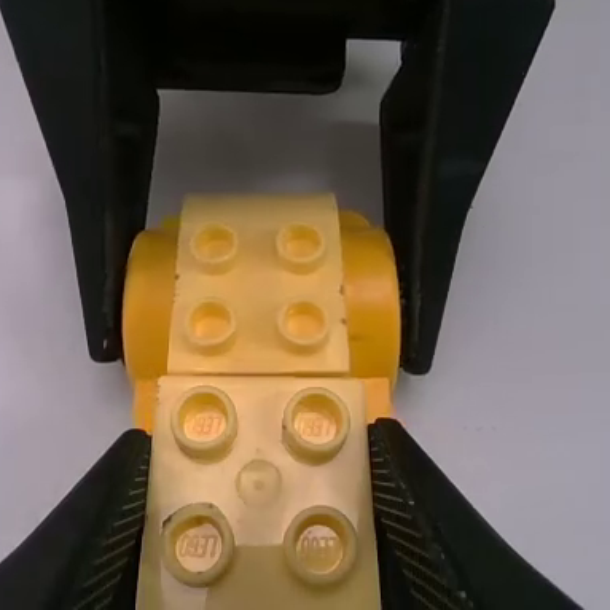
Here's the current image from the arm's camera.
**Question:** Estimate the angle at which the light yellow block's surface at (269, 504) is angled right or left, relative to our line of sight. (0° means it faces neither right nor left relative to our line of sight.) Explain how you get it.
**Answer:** Normal (right, down, forward): (0.07, -0.46, -0.89)
Result: Right by 1°.

